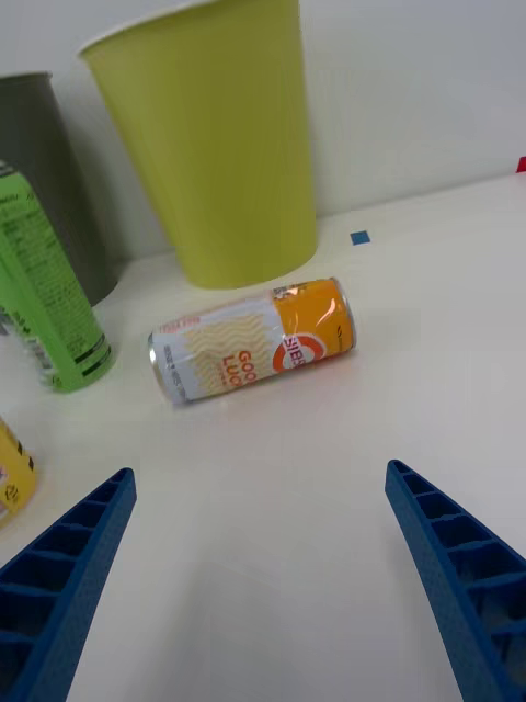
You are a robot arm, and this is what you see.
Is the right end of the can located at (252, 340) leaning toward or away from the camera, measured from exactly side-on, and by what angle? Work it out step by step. Ends: right (349, 308); left (154, 373)
Axis, left to right (right, down, forward): x=0.95, y=-0.32, z=0.06
Result: away by 3°
